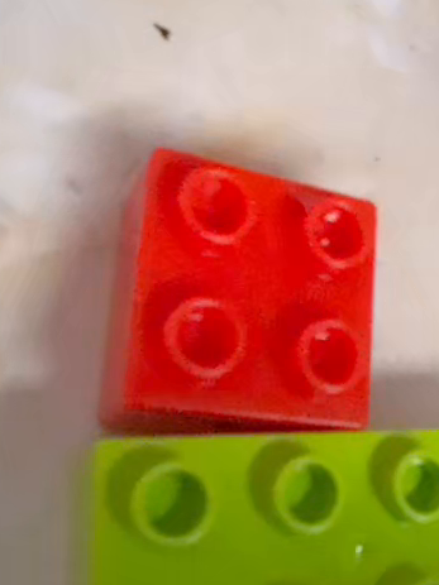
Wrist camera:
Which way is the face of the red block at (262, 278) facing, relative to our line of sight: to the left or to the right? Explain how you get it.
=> Normal (right, down, forward): (0.25, -0.26, -0.93)
Result: To the right
